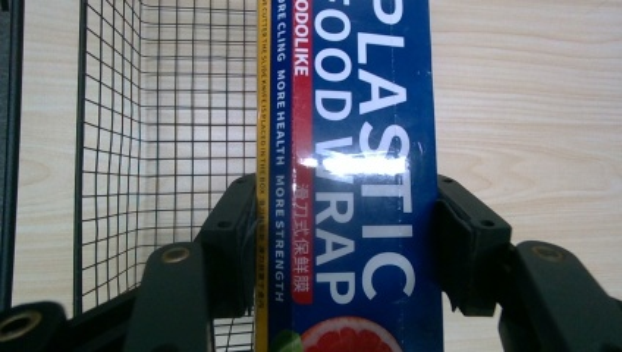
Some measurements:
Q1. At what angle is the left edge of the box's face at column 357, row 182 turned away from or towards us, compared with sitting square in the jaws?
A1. 9° towards

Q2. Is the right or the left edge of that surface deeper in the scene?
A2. right

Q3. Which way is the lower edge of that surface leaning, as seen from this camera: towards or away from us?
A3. towards

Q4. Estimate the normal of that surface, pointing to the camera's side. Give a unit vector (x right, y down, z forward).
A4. [0.16, -0.16, -0.97]

